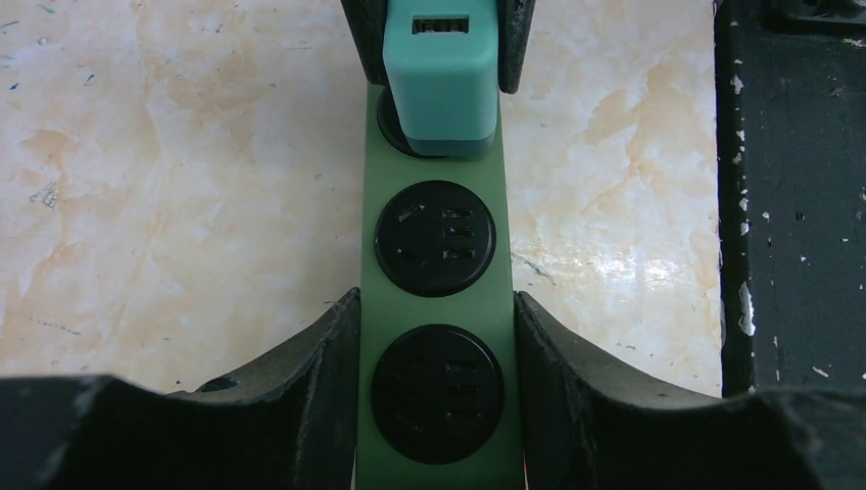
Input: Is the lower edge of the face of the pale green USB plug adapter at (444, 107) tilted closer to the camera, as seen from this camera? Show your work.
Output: Normal (right, down, forward): [-0.05, 0.96, -0.29]
Result: No
